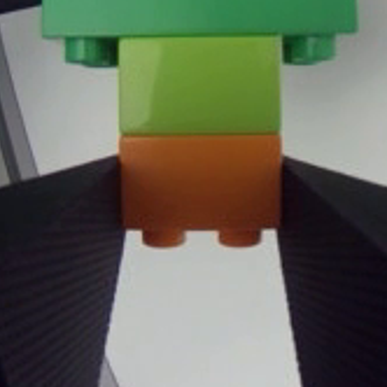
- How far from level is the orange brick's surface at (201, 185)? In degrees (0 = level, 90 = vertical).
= 32°
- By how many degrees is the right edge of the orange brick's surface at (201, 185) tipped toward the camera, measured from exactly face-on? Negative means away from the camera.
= 3
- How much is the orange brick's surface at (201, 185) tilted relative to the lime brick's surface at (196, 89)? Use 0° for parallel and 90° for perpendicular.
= 4°
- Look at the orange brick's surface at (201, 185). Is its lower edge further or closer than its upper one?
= further
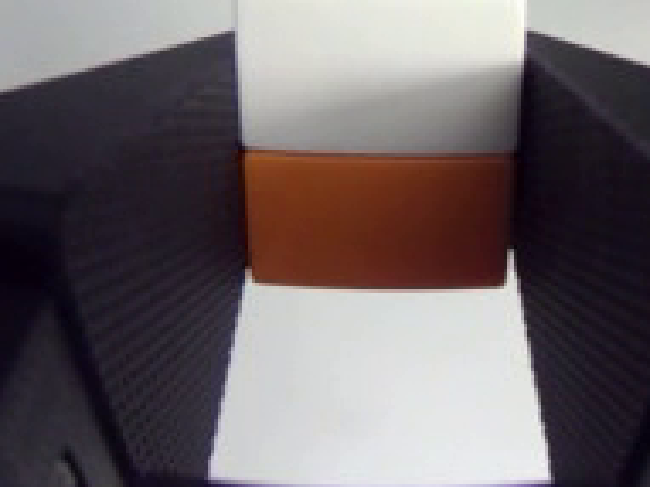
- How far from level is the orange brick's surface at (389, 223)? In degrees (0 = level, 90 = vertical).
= 47°
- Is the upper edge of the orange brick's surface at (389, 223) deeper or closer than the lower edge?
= closer
